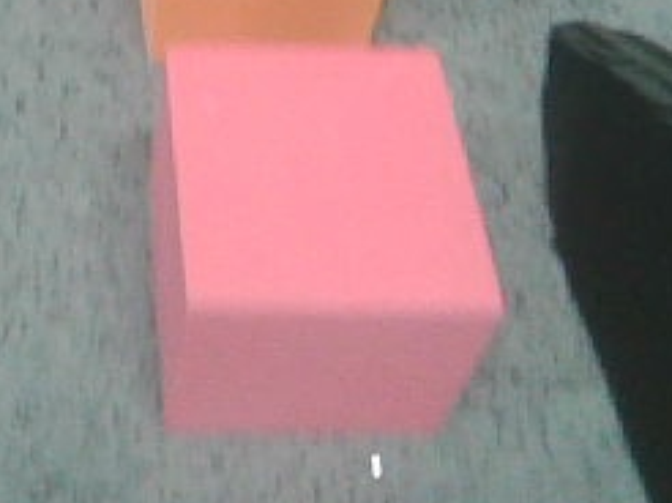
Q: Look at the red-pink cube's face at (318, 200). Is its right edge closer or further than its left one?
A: further
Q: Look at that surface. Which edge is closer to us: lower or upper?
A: lower
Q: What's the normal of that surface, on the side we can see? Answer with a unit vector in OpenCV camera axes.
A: (0.17, -0.47, -0.87)
